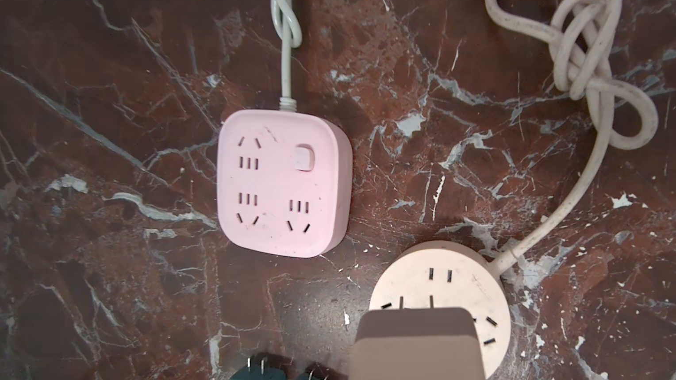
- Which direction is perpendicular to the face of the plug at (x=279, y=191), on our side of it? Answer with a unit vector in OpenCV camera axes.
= x=-0.42, y=0.02, z=-0.91
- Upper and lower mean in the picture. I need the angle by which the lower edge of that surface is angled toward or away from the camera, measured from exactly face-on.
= 2° away.
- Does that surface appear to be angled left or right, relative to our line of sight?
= Left.
